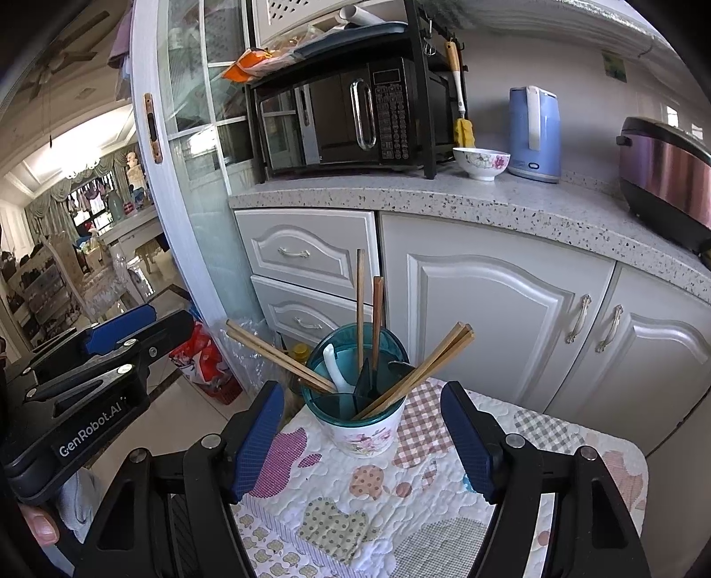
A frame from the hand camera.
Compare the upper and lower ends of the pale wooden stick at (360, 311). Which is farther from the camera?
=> the lower end
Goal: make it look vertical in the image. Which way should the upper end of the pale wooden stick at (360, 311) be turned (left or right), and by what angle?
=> 0°
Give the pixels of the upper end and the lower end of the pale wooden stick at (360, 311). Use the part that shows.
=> (360, 248) and (360, 374)
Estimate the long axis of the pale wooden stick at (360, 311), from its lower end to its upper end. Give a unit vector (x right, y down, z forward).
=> x=0.00, y=-0.99, z=-0.11
